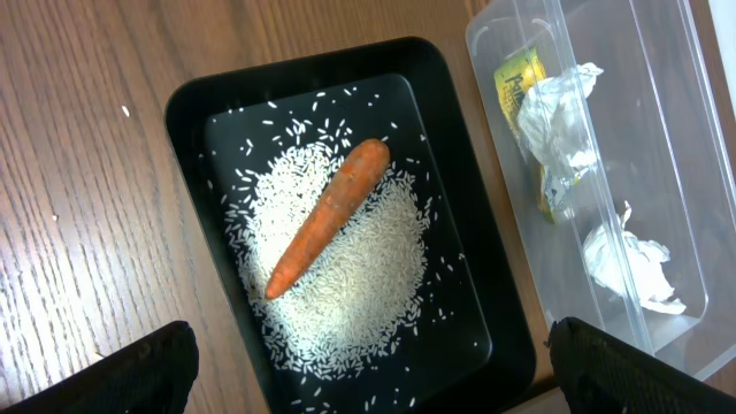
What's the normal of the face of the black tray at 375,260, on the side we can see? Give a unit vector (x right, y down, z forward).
(0.33, -0.05, -0.94)
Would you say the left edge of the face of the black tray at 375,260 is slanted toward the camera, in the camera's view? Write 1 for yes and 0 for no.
1
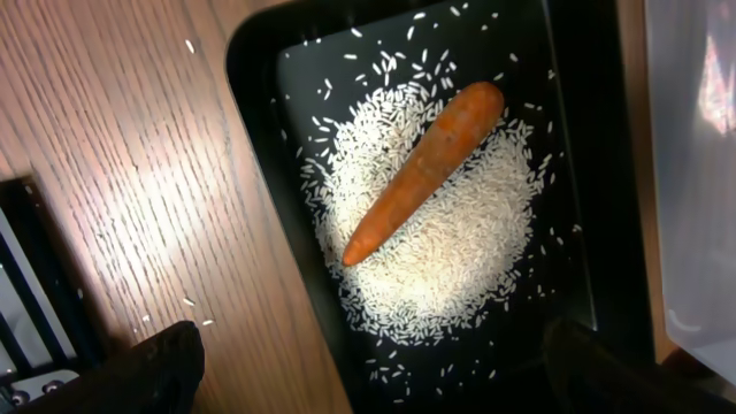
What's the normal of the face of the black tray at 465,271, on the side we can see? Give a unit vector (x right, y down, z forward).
(0.10, 0.24, -0.97)
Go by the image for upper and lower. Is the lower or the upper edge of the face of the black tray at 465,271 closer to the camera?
The upper edge.
